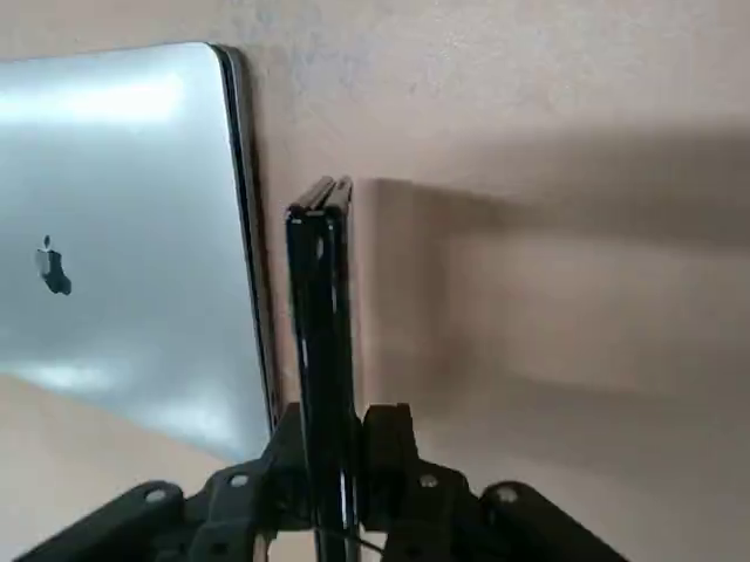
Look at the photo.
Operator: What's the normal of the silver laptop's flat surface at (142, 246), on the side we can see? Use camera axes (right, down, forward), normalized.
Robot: x=-0.42, y=0.33, z=-0.84
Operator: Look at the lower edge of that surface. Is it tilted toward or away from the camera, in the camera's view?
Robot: Away from the camera.
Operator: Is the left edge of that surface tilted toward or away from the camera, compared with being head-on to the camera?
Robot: Away from the camera.
